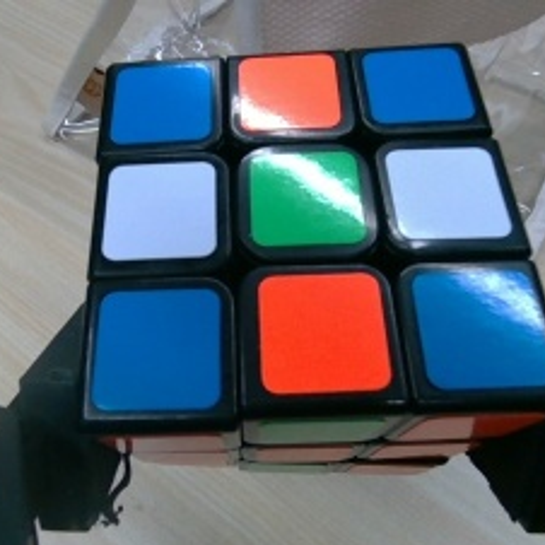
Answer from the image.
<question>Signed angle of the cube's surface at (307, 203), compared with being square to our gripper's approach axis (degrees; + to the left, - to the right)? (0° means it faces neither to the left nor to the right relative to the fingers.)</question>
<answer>3</answer>
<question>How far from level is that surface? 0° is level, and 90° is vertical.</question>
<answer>8 deg</answer>
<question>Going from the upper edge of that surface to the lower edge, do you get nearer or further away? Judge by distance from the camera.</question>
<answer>nearer</answer>
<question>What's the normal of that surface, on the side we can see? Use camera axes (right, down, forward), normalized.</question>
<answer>x=0.03, y=-0.43, z=-0.90</answer>
